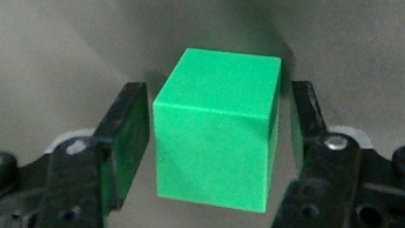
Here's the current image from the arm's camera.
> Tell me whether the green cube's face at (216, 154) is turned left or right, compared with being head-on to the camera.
left
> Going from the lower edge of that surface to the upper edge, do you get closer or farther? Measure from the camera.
closer
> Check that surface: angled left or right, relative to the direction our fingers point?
left
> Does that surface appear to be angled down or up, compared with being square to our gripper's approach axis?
down
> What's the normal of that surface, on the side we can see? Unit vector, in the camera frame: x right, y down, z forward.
x=-0.23, y=0.54, z=-0.81
